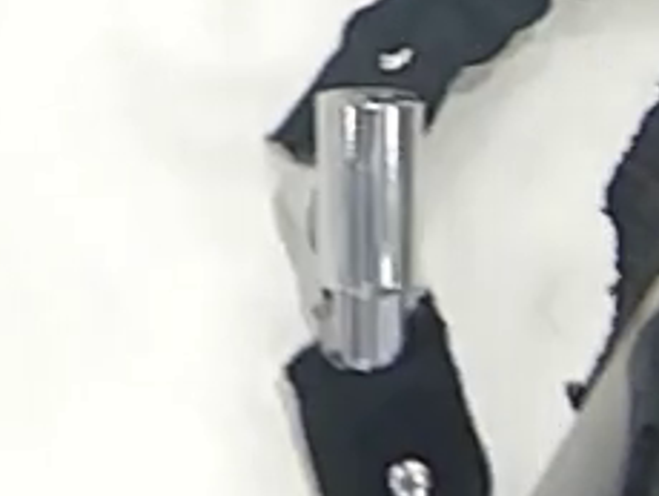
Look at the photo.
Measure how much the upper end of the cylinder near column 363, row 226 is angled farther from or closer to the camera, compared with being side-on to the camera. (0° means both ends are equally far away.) Closer to the camera by 4 degrees.
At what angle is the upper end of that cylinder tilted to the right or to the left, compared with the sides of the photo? To the right by 1 degree.
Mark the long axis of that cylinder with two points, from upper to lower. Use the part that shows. column 365, row 90 and column 360, row 367
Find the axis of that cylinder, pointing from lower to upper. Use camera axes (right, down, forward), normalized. (0.05, -0.99, -0.09)
